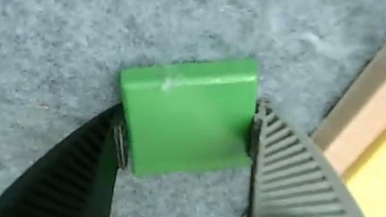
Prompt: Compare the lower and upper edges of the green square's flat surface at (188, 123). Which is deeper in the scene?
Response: Lower

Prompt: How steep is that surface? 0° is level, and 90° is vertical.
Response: 2°

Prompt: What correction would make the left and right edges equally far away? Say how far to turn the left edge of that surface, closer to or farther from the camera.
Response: Turn it 3° farther from the camera

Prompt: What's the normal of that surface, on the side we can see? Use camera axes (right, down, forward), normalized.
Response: x=0.05, y=0.66, z=-0.75

